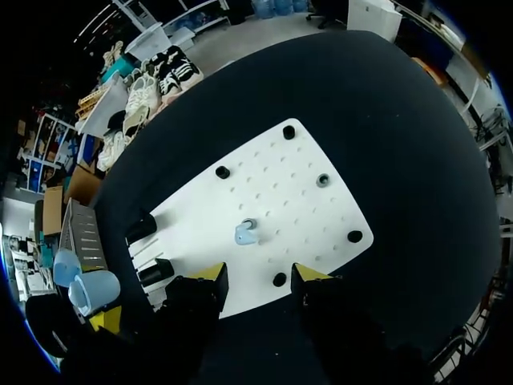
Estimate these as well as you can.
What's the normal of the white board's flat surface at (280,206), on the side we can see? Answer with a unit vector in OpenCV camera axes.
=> (-0.23, -0.19, -0.95)
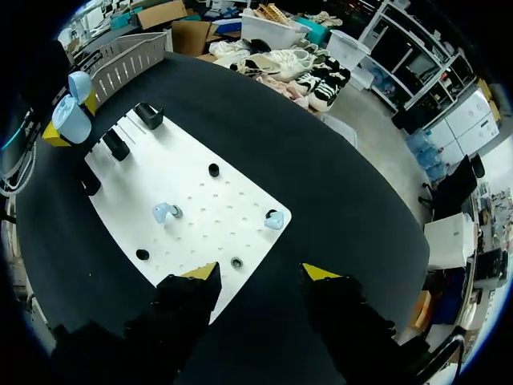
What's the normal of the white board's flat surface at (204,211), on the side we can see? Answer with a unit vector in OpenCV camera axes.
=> (0.17, -0.34, -0.93)
